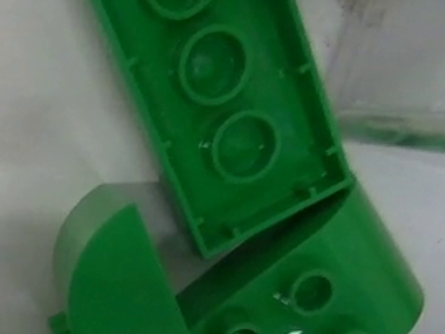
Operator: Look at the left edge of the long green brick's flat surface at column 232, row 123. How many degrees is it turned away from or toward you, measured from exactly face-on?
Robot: 15° toward.
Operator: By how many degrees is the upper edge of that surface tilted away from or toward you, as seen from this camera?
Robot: 4° toward.
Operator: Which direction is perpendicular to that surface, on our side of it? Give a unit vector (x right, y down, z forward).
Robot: (0.25, 0.12, -0.96)
